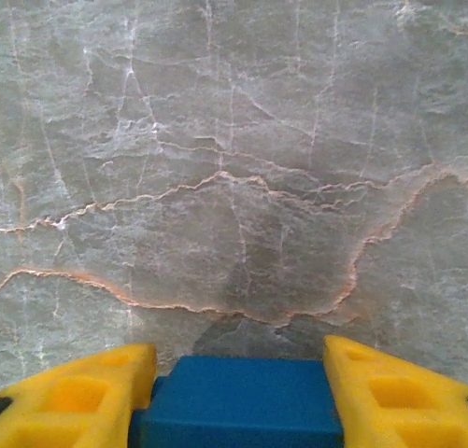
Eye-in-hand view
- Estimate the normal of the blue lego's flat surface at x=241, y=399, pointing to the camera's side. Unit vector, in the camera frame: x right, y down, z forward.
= [0.03, -0.99, -0.11]
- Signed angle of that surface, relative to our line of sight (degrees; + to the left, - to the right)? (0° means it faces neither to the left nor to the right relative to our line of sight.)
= -4
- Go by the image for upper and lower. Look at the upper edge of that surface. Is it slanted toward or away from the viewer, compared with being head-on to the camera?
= away from the viewer
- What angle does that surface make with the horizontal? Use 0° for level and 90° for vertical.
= 86 degrees
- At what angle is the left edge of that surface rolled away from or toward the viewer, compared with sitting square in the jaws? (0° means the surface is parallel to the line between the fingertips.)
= toward the viewer by 2 degrees
